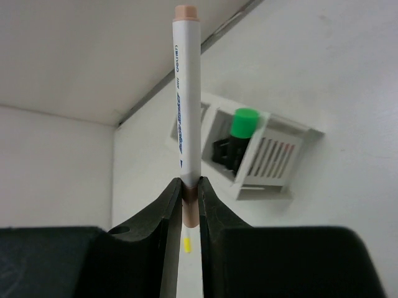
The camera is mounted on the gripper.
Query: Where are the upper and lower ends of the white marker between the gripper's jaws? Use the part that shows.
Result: (184, 5) and (192, 227)
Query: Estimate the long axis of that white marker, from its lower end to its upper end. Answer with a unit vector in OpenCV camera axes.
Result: (-0.03, -0.97, -0.25)
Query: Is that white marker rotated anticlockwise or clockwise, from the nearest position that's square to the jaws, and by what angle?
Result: 1 deg anticlockwise
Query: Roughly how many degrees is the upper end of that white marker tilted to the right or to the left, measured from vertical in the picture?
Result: 2 deg left
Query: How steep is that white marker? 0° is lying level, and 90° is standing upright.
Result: 18 deg
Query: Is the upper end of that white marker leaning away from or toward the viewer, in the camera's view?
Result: Toward
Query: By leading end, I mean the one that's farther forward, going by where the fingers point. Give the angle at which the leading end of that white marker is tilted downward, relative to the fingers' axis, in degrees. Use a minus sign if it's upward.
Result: -55
